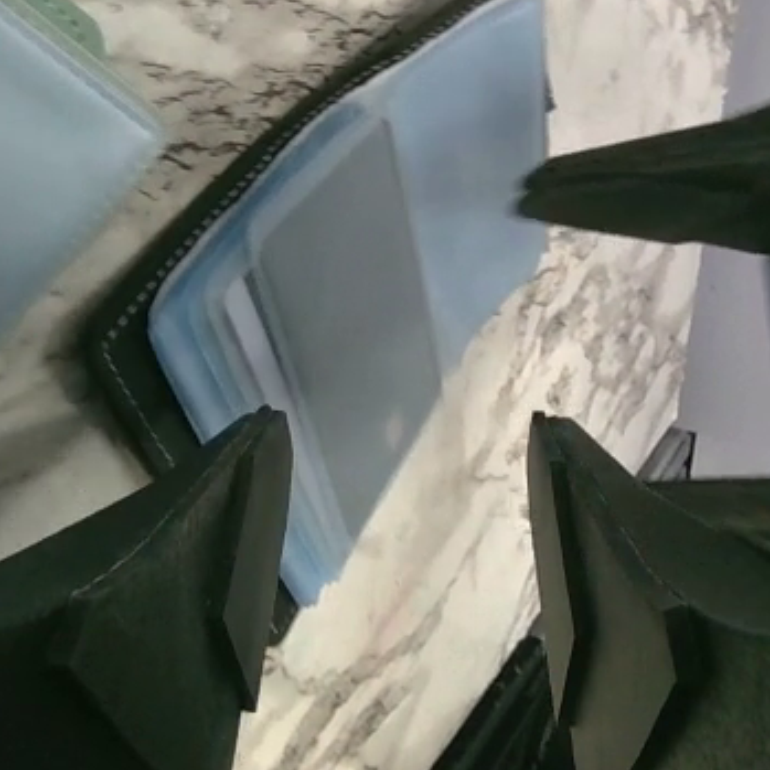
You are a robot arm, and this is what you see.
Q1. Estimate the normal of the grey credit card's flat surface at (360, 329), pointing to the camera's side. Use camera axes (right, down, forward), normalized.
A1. (0.86, 0.20, -0.46)

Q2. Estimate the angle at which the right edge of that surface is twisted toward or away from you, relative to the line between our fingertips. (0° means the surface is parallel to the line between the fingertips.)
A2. away from me by 63°

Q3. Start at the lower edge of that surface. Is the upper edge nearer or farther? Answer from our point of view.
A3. nearer

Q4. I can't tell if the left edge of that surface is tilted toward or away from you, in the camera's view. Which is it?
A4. toward me

